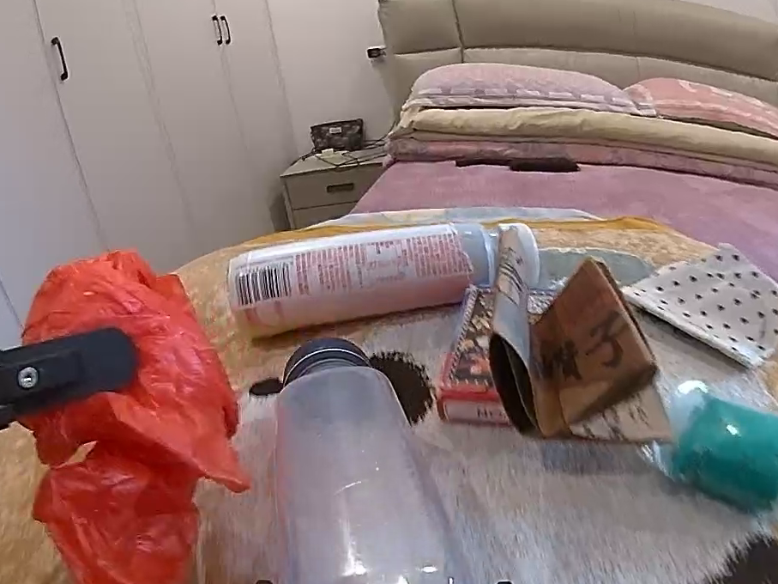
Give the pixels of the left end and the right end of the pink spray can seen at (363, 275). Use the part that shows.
(230, 302) and (497, 257)
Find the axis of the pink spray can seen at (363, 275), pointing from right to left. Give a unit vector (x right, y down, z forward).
[-0.99, 0.16, -0.03]
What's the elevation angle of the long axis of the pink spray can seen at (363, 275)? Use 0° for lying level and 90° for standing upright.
1 degree
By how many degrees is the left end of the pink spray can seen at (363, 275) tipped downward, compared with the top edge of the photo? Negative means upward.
10
